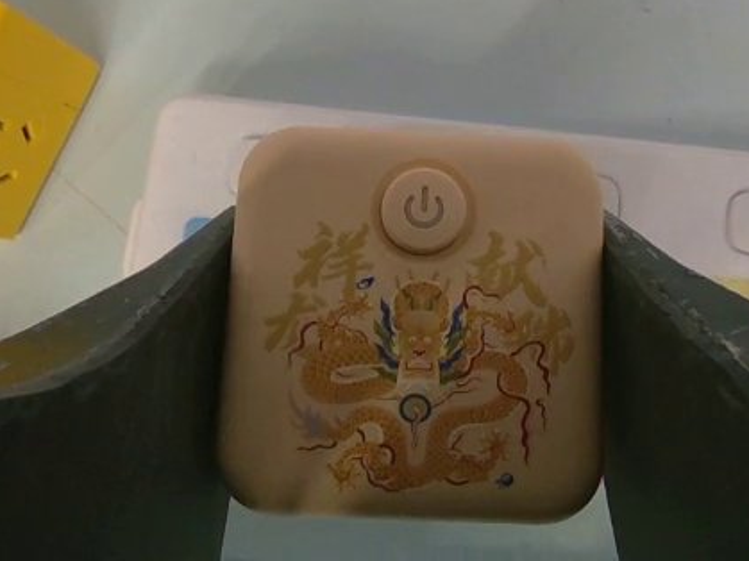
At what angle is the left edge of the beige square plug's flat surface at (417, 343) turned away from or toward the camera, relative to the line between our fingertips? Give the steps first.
Normal (right, down, forward): x=-0.03, y=-0.06, z=-1.00
Line between the fingertips: x=1.00, y=0.01, z=-0.06
Result: 2° toward the camera
